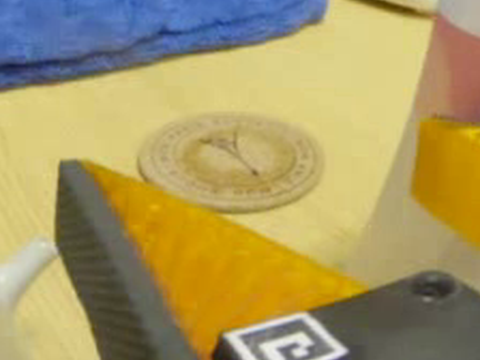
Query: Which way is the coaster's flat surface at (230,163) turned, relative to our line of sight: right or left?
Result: Right
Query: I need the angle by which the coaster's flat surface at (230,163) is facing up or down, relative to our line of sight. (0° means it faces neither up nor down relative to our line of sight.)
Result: Up by 55 degrees
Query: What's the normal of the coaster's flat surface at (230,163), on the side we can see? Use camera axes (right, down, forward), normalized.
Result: [0.15, -0.79, -0.59]
